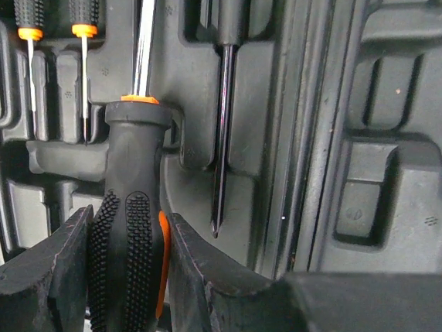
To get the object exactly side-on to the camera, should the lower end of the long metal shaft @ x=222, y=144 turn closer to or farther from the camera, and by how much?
Turn it closer to the camera by 14°.
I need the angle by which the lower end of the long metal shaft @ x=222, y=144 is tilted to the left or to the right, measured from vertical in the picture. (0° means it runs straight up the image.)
To the left by 4°.
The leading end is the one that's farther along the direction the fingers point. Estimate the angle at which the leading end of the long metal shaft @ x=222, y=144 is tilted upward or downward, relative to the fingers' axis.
Upward by 59°.
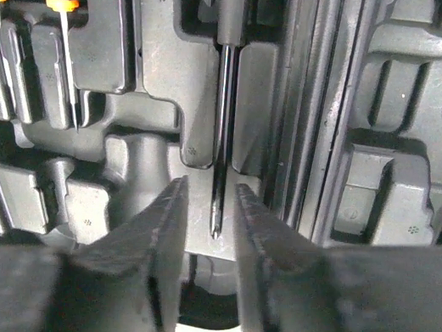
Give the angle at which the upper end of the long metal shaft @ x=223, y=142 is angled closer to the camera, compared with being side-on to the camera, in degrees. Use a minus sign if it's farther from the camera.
32
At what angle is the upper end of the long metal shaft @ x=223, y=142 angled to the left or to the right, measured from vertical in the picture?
To the right by 5°.
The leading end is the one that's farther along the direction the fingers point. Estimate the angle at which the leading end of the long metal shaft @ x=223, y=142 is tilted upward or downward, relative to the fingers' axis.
Upward by 71°.
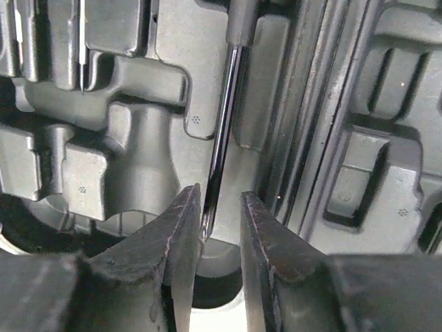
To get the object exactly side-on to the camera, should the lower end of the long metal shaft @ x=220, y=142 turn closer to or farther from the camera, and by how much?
Turn it closer to the camera by 20°.
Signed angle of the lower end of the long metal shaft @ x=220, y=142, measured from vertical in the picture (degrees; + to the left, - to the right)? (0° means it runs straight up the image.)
10
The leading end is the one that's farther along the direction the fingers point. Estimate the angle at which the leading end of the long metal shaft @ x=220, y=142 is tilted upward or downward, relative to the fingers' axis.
Upward by 60°.
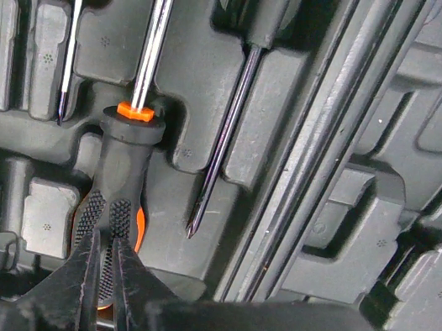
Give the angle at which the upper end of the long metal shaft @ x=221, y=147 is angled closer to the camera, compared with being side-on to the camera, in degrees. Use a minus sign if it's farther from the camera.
19
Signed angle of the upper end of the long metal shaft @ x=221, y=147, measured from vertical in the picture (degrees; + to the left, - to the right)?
-20
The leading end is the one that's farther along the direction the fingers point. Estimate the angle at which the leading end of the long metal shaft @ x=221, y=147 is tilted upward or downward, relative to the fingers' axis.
Upward by 70°.
